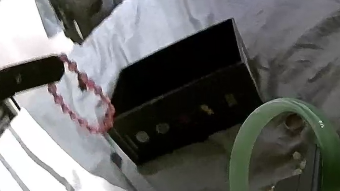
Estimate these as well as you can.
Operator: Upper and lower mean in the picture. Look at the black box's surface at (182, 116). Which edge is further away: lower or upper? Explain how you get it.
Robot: Normal (right, down, forward): (-0.07, 0.57, -0.82)
Result: Lower
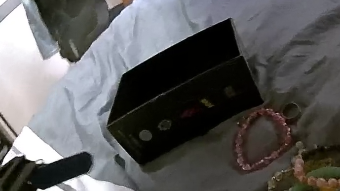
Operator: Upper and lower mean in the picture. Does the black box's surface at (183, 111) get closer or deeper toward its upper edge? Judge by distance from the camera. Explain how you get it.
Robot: Normal (right, down, forward): (-0.05, 0.53, -0.85)
Result: Closer
